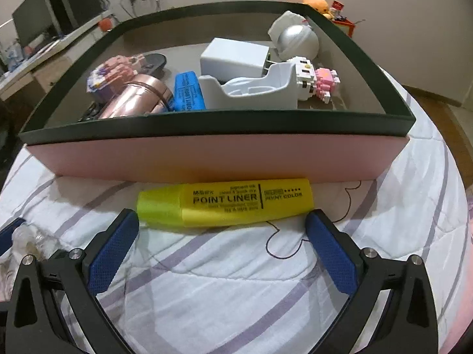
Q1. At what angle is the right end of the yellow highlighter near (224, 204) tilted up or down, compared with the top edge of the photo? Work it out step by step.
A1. Ends: right (312, 194); left (136, 208)
Result: 5 degrees up

